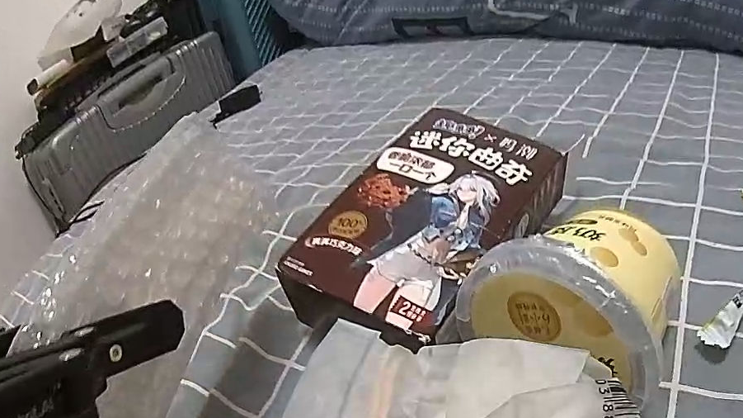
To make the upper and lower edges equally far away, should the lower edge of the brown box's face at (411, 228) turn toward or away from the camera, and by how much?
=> Turn it away from the camera by 44 deg
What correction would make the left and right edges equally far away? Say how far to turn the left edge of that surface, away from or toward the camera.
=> Turn it toward the camera by 6 deg
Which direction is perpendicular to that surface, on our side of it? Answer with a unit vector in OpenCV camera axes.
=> (-0.13, -0.72, -0.68)
